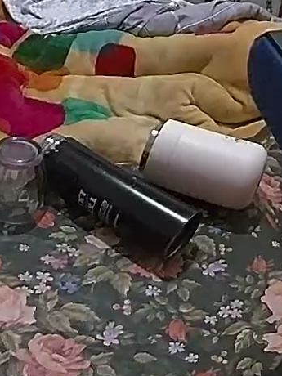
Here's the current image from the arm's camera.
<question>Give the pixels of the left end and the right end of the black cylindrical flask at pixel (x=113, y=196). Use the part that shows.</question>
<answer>(x=40, y=146) and (x=189, y=242)</answer>
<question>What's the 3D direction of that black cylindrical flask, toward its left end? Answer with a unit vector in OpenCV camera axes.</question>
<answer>x=-0.78, y=-0.51, z=0.36</answer>
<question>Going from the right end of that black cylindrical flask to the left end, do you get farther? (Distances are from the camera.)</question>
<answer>yes</answer>
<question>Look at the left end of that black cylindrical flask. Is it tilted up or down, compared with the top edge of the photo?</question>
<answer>up</answer>
